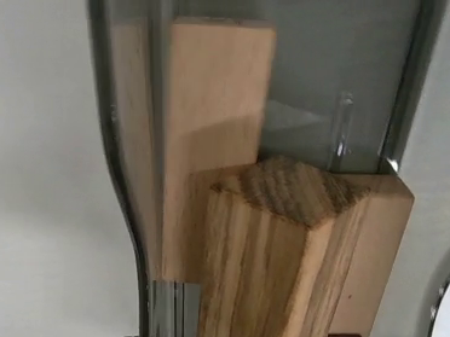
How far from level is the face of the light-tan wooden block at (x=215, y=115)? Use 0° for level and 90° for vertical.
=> 13 deg
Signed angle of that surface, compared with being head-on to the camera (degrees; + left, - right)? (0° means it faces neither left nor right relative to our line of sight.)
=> -7
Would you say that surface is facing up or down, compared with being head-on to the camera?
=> down
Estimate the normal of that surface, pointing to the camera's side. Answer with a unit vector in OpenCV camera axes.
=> x=0.14, y=0.32, z=-0.94
